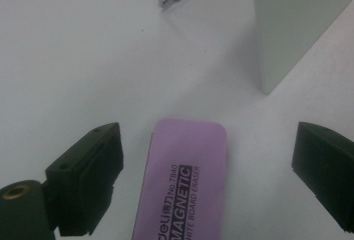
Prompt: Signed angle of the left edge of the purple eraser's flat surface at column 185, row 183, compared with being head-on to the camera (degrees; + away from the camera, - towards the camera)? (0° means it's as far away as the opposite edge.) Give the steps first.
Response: Normal (right, down, forward): (-0.07, -0.39, -0.92)
Result: 2

